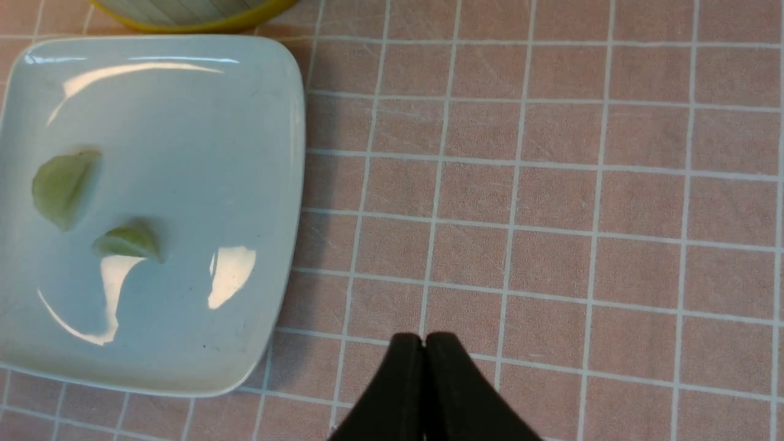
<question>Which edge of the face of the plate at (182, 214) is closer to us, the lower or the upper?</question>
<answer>The lower edge.</answer>
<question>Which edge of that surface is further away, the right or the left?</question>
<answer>The left edge.</answer>
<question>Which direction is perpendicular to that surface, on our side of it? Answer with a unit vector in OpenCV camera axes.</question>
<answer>x=-0.23, y=-0.18, z=-0.96</answer>
